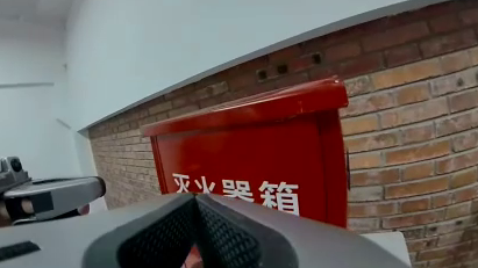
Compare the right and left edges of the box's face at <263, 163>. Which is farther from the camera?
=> The left edge.
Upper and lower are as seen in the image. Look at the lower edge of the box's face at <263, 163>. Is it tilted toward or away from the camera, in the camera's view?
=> Away from the camera.
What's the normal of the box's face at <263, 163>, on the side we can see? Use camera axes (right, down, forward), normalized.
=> x=-0.48, y=0.25, z=-0.84
